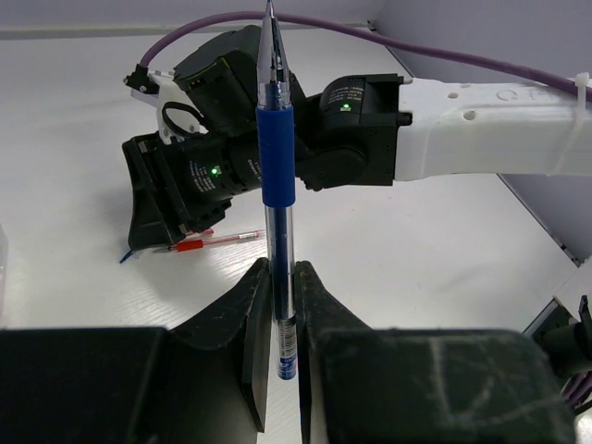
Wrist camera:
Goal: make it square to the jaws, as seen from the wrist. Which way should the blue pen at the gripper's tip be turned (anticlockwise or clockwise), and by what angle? 0°
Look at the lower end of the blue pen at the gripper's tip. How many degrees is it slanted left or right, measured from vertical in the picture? 3° right
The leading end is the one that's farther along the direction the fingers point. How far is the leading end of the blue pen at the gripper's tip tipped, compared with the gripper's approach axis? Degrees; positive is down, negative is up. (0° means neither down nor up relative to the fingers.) -72
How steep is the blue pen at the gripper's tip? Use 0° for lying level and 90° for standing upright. 57°
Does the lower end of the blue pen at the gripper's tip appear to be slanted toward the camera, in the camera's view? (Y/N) N
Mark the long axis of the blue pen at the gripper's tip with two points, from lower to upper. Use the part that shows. [288, 378] and [269, 0]
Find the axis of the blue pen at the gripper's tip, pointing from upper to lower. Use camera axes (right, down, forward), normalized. [0.02, 0.85, 0.53]
